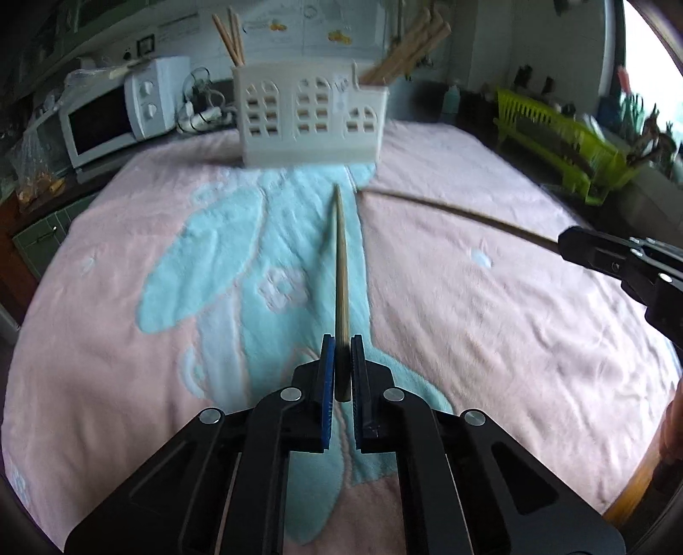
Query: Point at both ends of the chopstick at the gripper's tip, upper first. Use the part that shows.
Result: (340,183) and (343,401)
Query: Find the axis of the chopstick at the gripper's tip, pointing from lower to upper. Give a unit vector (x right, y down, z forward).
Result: [-0.01, -0.65, 0.76]
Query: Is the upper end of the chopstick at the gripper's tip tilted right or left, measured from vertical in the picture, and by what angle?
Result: 1° left
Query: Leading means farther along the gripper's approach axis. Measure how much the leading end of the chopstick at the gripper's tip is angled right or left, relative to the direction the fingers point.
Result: 1° left
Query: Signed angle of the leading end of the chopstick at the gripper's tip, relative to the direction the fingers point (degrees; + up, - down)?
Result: 25
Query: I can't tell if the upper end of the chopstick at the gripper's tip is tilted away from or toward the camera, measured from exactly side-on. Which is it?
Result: Away from the camera
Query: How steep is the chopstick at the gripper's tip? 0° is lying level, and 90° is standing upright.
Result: 7°
